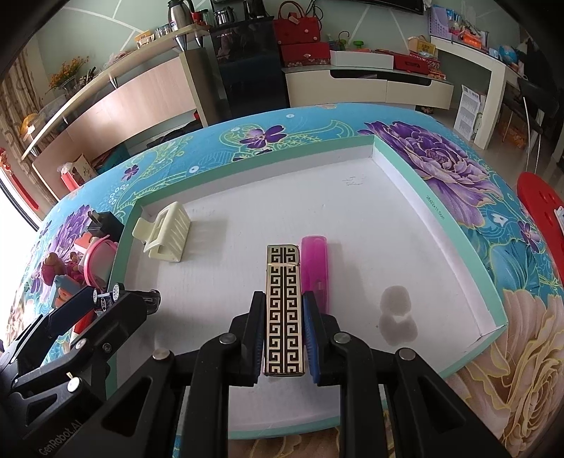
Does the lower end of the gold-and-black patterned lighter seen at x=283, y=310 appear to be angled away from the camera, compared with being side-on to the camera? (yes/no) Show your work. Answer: Ends: lower x=285, y=376; upper x=282, y=244
Axis, upper to lower (right, down, forward): (0.02, 0.70, -0.72)
Result: No
